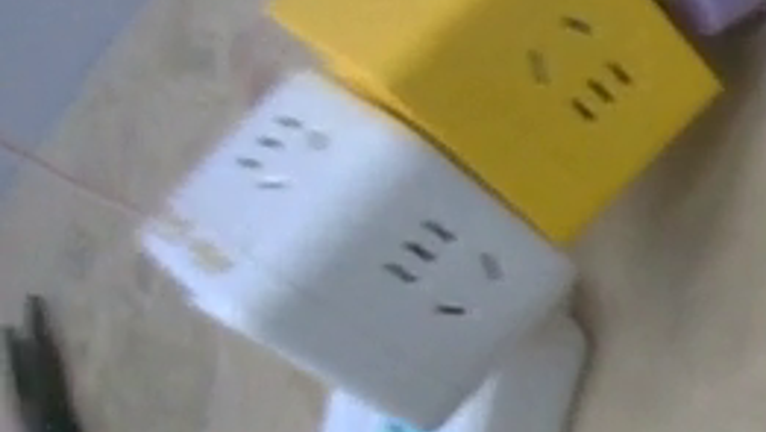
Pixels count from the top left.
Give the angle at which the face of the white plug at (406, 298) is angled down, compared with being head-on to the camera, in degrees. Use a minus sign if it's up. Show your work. Normal (right, down, forward): [0.36, 0.29, -0.89]
Result: 21
